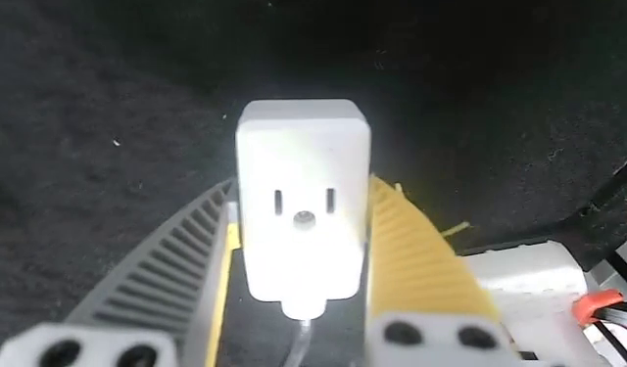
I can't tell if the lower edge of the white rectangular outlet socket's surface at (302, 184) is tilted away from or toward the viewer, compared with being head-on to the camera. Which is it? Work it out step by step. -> Normal (right, down, forward): (0.01, 0.53, -0.85)
Result: away from the viewer
